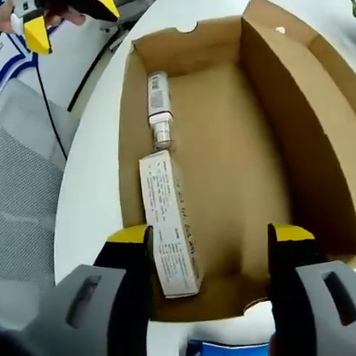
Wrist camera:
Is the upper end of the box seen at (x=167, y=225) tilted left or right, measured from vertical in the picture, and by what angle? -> left by 12°
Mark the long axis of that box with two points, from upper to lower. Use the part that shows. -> (x=155, y=151) and (x=186, y=296)
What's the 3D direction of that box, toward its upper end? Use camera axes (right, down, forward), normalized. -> [-0.17, -0.94, 0.29]
